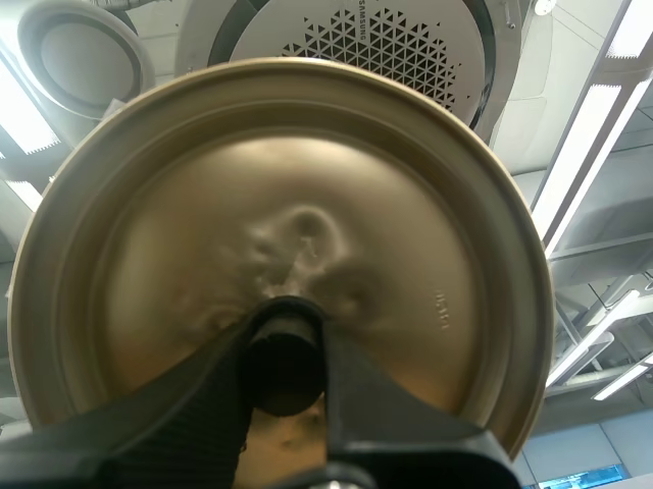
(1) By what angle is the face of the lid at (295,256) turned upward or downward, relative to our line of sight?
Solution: Downward by 7 degrees
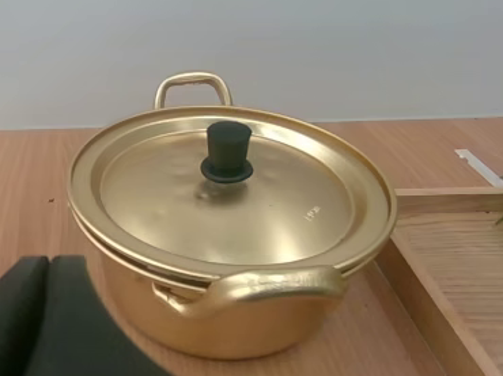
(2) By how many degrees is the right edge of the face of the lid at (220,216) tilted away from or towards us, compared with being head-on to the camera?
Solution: Away from us by 8 degrees
